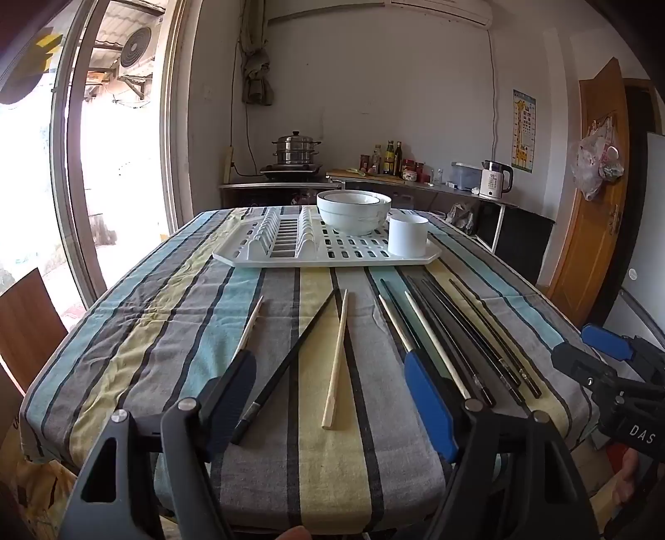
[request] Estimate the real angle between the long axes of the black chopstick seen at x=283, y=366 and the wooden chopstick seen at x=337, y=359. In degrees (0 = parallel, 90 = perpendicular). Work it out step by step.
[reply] Ends: upper x=336, y=287; lower x=231, y=442
Axis, lower to upper (right, down, forward): [0.32, -0.41, 0.86]
Other ends: upper x=347, y=289; lower x=326, y=429
Other axis, lower to upper: [0.12, -0.43, 0.89]
Result: 12°
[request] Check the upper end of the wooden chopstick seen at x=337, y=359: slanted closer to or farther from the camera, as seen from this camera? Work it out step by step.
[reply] Ends: upper x=347, y=289; lower x=326, y=429
Axis, lower to upper (right, down, forward): [0.12, -0.43, 0.89]
Result: Farther
